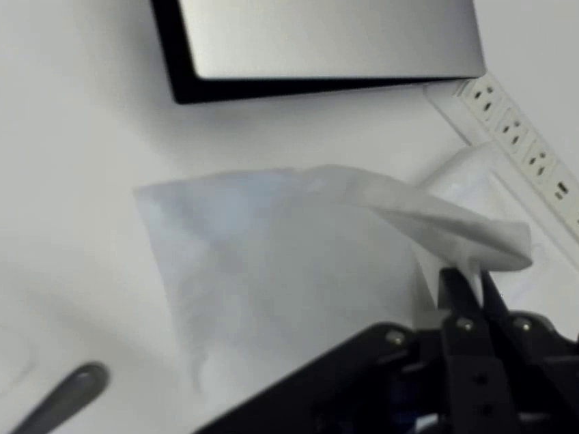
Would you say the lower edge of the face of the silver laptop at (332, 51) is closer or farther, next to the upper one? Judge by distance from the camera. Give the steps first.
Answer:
Normal (right, down, forward): (0.50, -0.07, -0.86)
Result: Closer.
